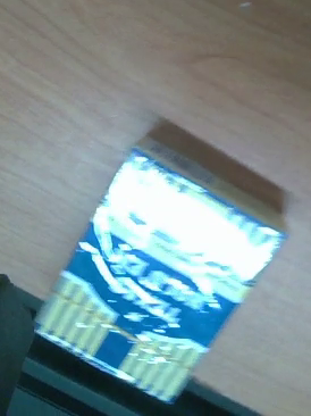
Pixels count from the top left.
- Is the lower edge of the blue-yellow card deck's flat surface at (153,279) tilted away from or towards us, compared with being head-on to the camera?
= away from us
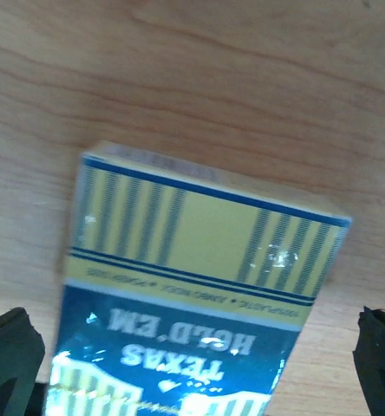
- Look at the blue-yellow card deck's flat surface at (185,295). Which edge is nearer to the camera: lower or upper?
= the upper edge
